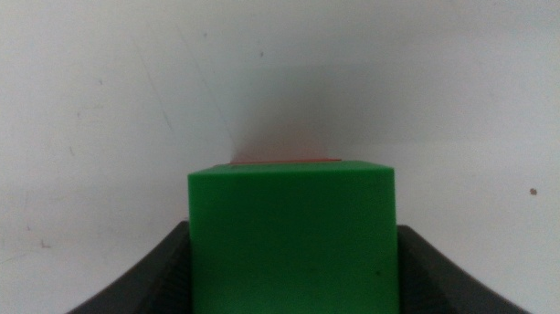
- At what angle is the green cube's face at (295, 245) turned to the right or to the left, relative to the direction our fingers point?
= To the left by 4°
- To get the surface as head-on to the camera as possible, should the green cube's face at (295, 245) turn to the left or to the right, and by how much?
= 0°
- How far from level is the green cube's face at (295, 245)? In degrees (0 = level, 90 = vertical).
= 9°
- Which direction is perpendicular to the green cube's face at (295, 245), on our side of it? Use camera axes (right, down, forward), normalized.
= (-0.04, -0.09, -1.00)
